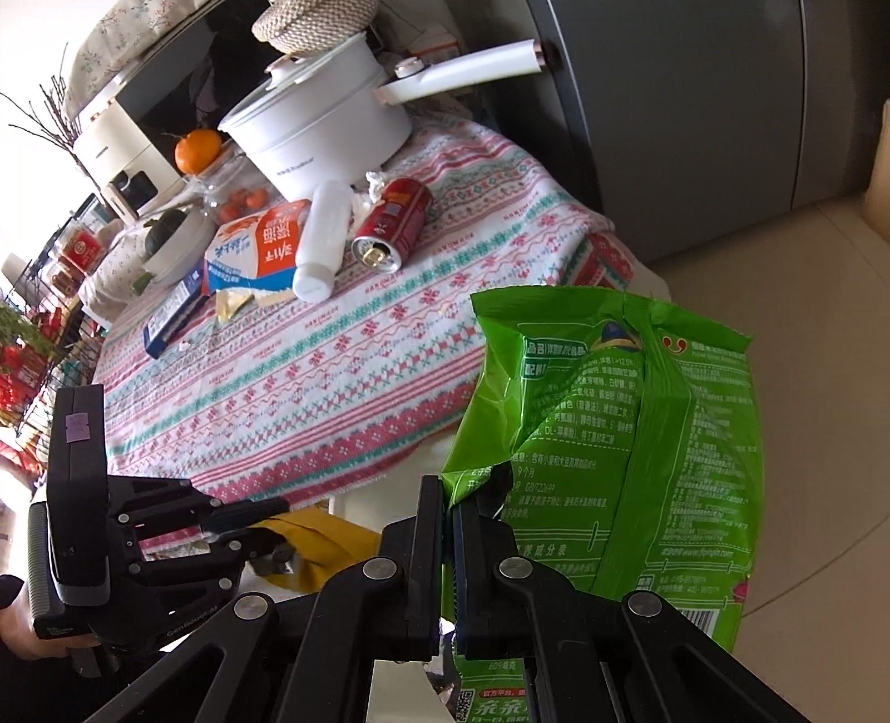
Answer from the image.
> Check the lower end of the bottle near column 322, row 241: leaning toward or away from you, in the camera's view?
Toward
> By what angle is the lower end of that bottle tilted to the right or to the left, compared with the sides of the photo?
Left by 12 degrees
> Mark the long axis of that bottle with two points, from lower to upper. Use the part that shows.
column 310, row 303 and column 337, row 180
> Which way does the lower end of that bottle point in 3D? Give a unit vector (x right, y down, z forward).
(0.05, 0.85, -0.52)
